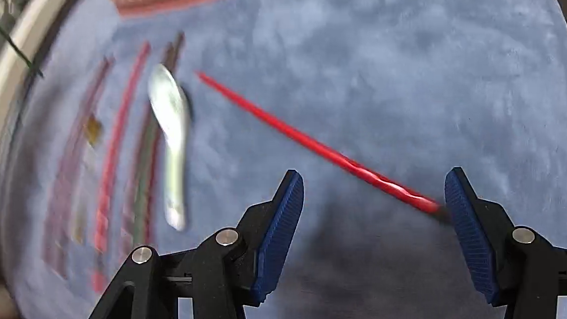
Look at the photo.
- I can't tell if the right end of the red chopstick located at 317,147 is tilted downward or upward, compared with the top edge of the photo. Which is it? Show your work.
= Ends: right 442,212; left 197,73
Result: Down
